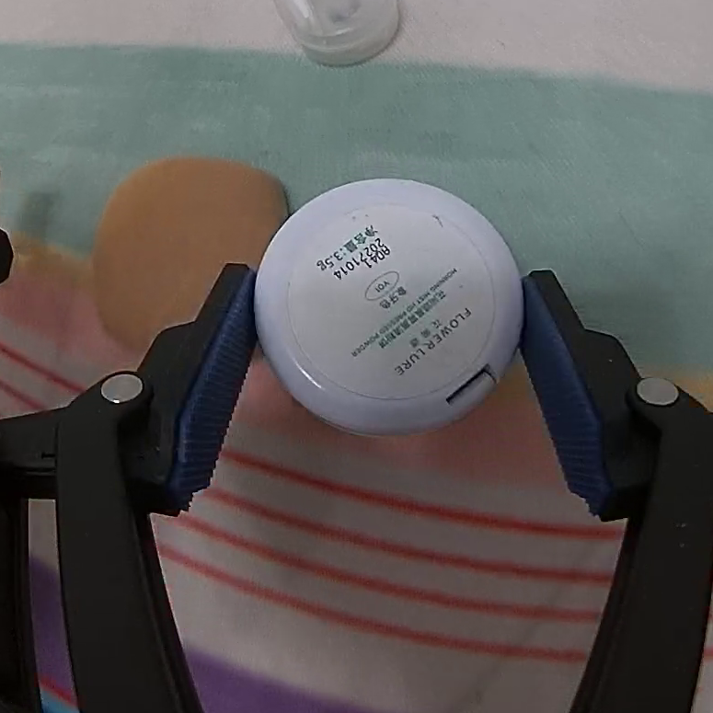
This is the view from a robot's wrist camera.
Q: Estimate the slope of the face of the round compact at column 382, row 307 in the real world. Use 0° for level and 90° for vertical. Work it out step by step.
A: Normal (right, down, forward): x=-0.03, y=-0.17, z=-0.99
Up: x=-0.22, y=-0.11, z=-0.97
Result: 11 degrees
